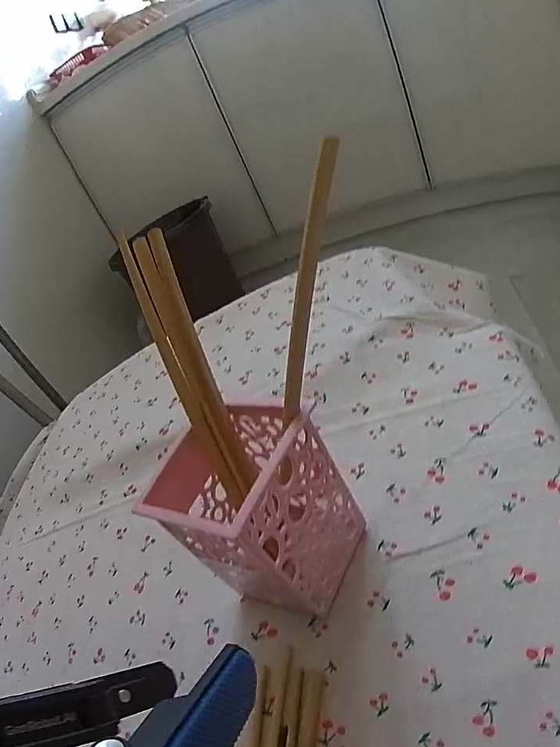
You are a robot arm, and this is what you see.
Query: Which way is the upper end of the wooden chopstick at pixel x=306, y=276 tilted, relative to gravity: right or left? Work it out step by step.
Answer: Ends: upper x=332, y=136; lower x=290, y=421
Axis, lower to upper (right, down, forward): (0.06, -0.93, -0.37)
Up: (-0.44, -0.72, -0.54)
Result: Right.
